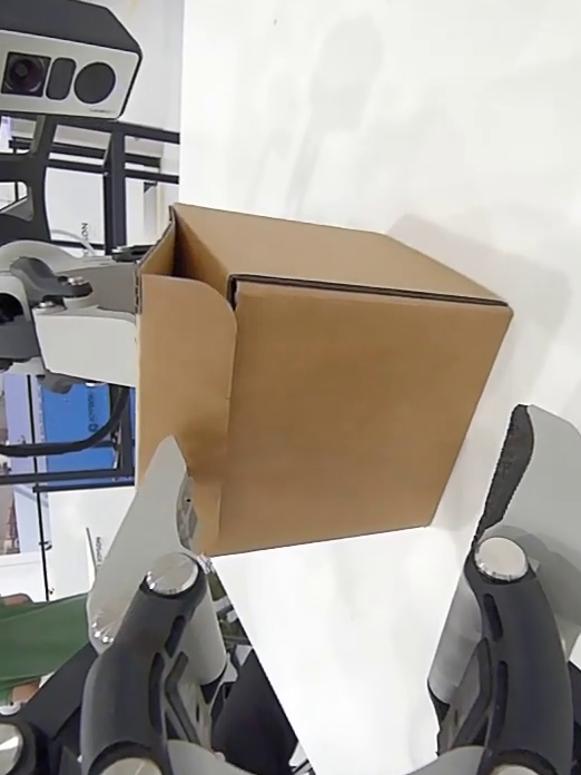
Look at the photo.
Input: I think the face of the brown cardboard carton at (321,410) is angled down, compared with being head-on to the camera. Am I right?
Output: yes
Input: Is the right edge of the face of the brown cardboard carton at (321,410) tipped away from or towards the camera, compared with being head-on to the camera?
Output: away
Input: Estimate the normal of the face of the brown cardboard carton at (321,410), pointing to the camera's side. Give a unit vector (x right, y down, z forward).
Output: x=0.29, y=0.51, z=-0.81
